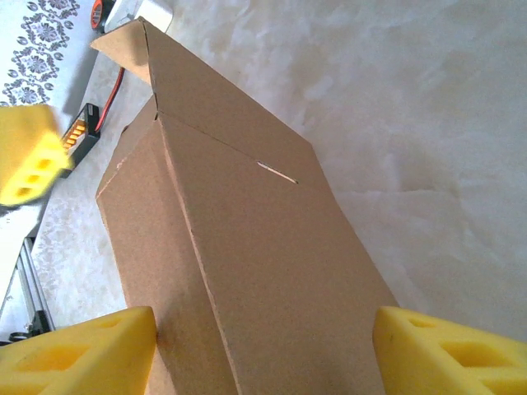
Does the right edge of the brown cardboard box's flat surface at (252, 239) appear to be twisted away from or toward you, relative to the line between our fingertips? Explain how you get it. Normal (right, down, forward): [0.74, -0.53, -0.42]
Line between the fingertips: [1.00, 0.00, 0.00]
Result: Away
